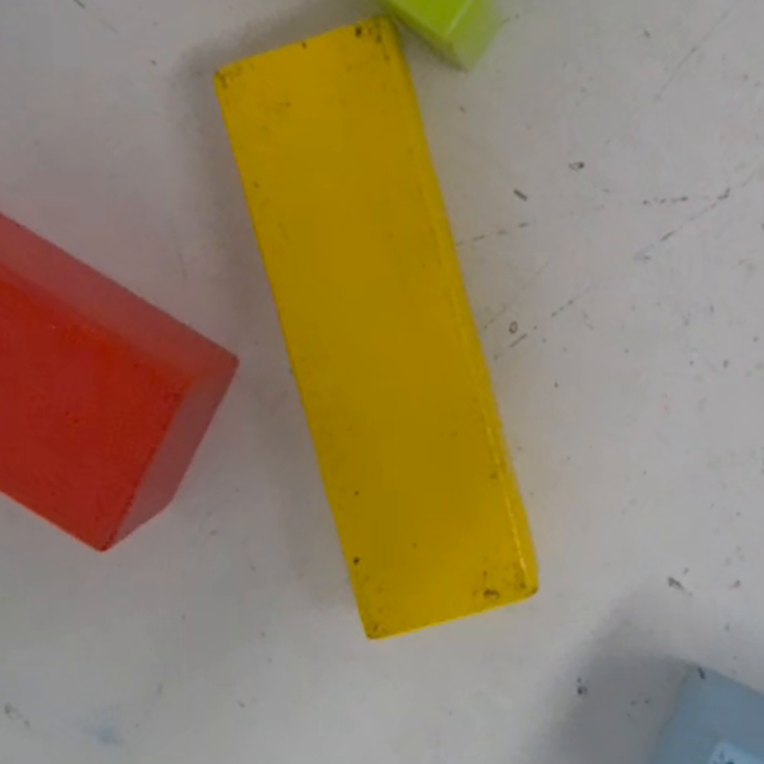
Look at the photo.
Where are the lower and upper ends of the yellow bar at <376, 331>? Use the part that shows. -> <459, 620> and <293, 43>
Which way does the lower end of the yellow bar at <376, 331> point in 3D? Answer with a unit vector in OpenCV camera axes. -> [0.29, 0.95, 0.11]
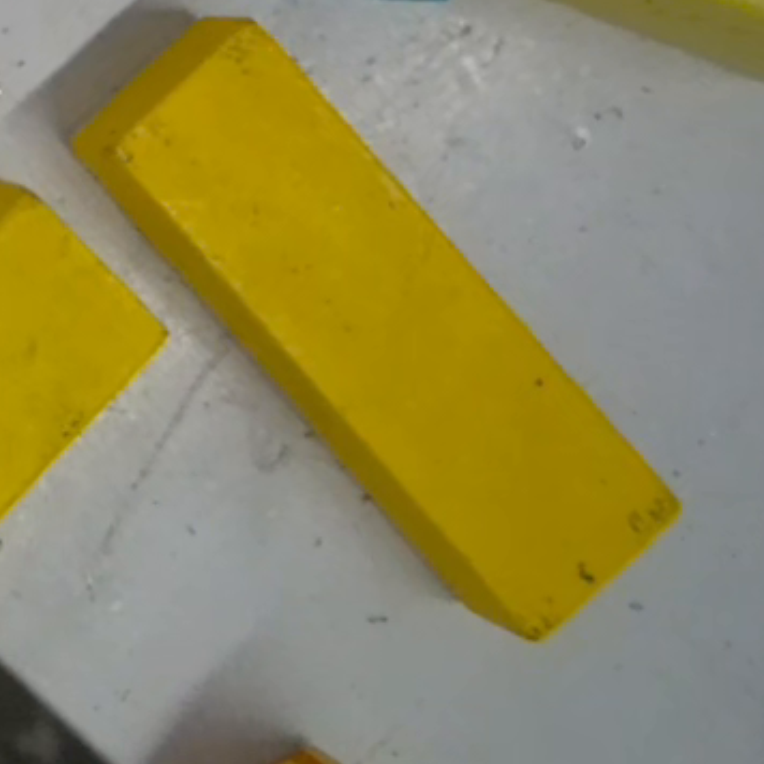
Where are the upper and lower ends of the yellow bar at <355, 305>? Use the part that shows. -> <143, 60> and <614, 604>
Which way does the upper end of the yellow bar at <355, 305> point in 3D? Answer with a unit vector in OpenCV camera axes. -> [-0.50, -0.69, -0.52]
